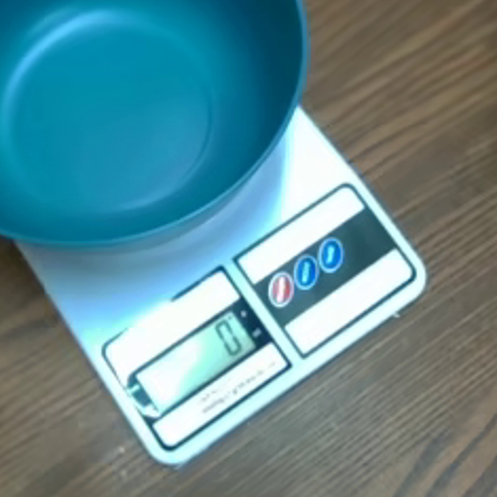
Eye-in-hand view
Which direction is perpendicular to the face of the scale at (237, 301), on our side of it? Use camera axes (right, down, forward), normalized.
[0.10, -0.21, -0.97]
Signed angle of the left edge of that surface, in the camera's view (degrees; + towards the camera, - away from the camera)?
5
